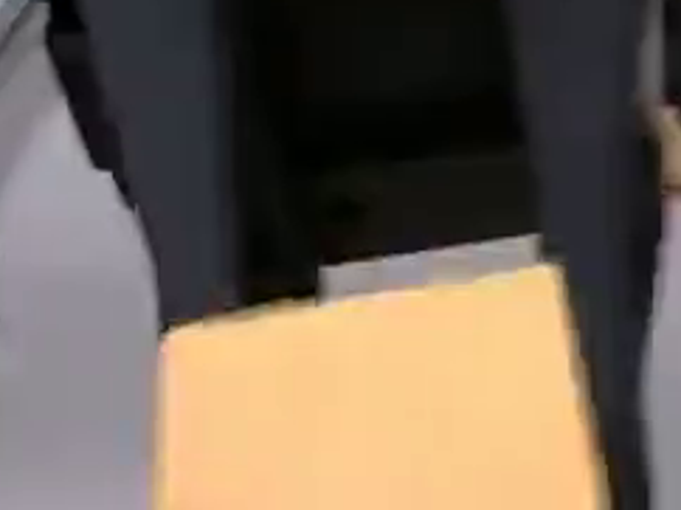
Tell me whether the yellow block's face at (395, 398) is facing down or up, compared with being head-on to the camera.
up
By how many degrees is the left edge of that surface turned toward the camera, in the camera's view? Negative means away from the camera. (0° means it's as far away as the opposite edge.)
-9
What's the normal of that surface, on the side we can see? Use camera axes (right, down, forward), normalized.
(-0.18, -0.45, -0.87)
